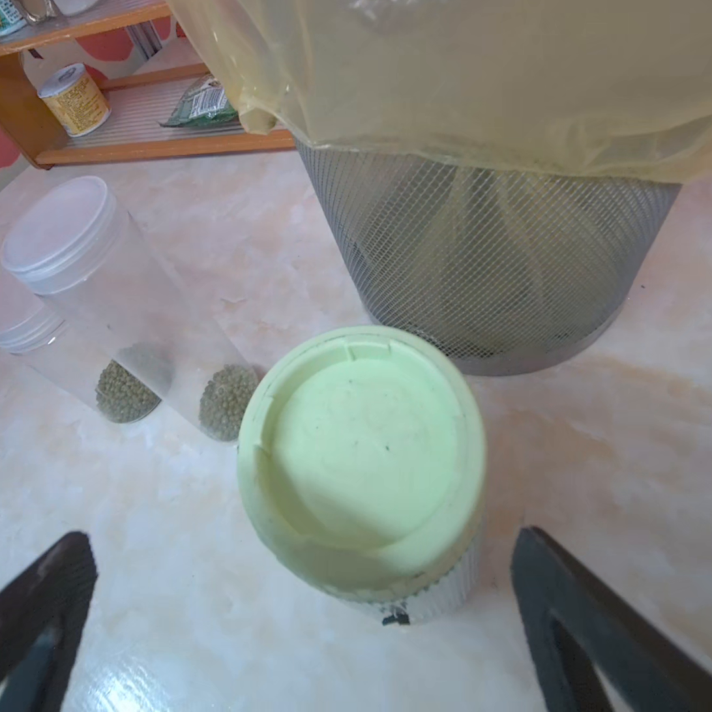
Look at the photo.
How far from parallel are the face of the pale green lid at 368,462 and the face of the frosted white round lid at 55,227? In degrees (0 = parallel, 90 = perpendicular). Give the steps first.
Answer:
Normal (right, down, forward): [-0.18, -0.46, -0.87]
Other normal: [-0.18, -0.49, -0.85]
Result: 2 degrees.
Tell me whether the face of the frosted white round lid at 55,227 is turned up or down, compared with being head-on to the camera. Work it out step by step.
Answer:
Normal (right, down, forward): [-0.18, -0.49, -0.85]
Result: Up.
